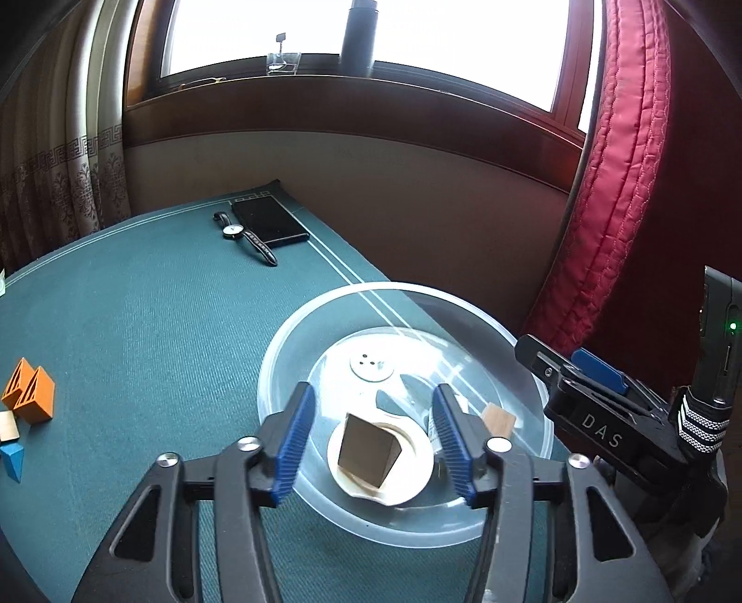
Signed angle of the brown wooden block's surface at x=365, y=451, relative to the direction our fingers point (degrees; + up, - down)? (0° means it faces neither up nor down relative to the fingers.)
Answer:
-4
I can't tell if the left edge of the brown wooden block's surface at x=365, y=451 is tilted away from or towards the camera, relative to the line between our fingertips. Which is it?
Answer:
Away.
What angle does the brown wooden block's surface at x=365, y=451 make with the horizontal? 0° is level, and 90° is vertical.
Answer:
74 deg.
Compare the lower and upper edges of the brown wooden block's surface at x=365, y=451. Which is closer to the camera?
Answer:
Upper.
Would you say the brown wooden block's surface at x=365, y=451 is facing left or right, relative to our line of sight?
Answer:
Left.
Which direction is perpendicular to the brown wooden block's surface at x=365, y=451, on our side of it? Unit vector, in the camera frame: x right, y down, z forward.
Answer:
[-0.49, 0.25, -0.84]
